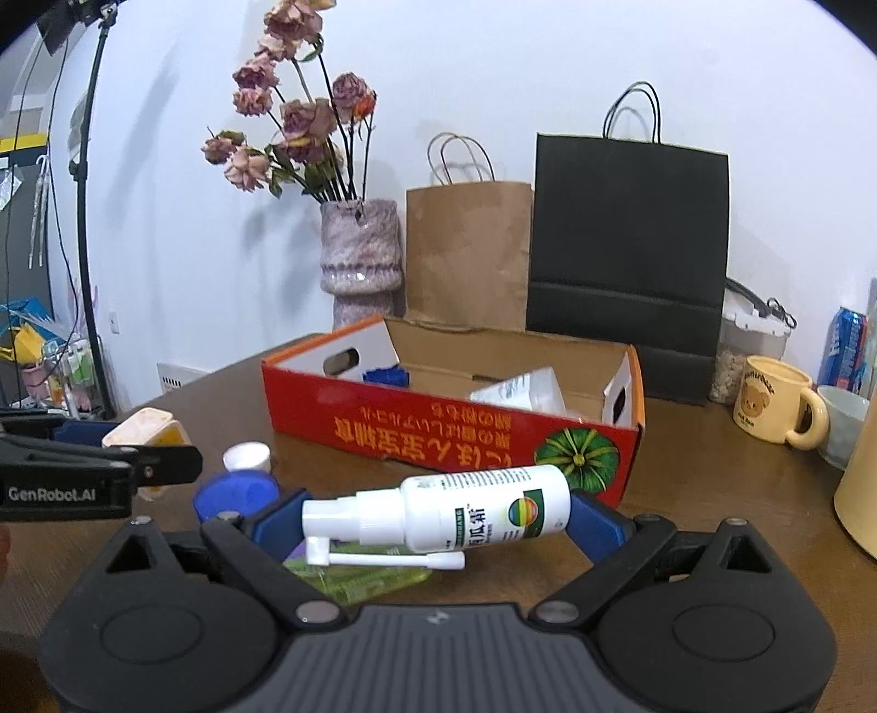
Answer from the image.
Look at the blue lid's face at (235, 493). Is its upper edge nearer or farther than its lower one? Farther
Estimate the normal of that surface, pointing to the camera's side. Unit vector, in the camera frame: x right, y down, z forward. x=0.01, y=-0.94, z=-0.33
